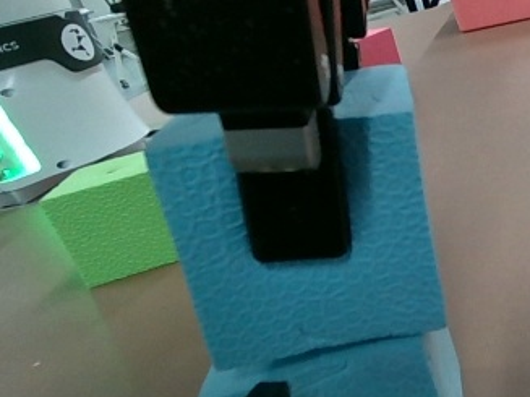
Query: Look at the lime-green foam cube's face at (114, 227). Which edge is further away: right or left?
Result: the left edge
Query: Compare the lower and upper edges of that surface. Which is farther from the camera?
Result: the lower edge
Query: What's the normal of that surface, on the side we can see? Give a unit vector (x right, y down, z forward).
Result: (-0.12, 0.39, -0.91)
